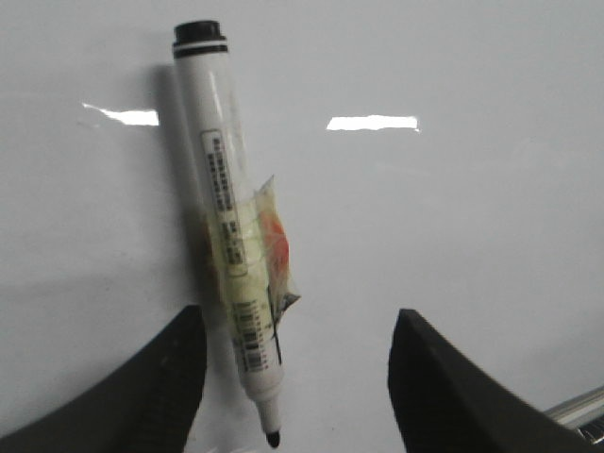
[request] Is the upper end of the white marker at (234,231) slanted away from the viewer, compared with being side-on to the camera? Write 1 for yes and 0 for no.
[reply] 0
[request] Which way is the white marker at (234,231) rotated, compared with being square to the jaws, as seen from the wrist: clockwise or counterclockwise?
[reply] counterclockwise
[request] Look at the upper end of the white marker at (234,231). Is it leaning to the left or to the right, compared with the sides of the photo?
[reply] to the left
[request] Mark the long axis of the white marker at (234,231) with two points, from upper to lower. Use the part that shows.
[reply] (195,22) and (273,447)
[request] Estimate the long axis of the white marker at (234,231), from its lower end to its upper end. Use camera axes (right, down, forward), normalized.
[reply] (-0.15, -0.96, -0.25)
